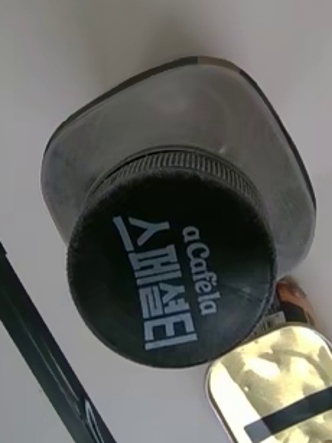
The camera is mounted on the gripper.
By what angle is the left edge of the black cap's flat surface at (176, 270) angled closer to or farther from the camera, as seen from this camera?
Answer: farther from the camera by 3°
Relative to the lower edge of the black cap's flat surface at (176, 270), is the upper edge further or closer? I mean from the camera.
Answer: closer
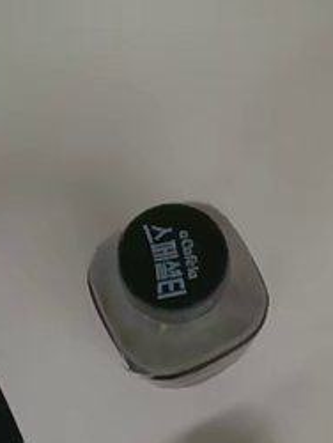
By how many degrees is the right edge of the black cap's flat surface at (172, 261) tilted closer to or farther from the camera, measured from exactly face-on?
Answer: closer to the camera by 3°
